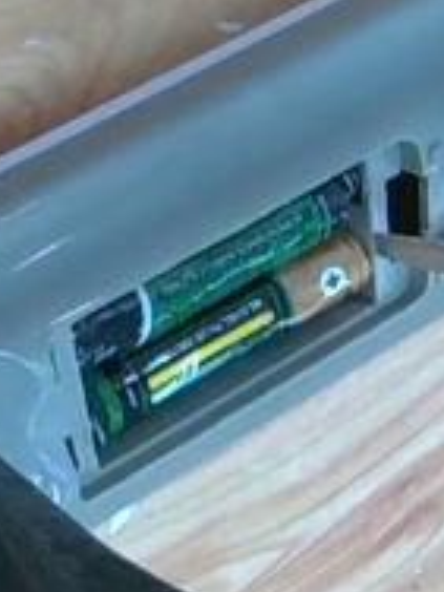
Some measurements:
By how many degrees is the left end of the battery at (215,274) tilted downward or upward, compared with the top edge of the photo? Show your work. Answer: Ends: left (74,354); right (364,188)
Result: Down by 30°
